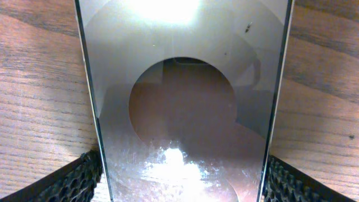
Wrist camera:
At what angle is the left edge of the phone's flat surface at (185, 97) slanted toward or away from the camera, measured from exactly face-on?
Toward the camera by 2°.
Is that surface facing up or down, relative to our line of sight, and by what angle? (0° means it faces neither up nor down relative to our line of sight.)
Down by 20°.
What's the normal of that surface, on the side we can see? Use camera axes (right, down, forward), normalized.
(-0.01, 0.36, -0.93)
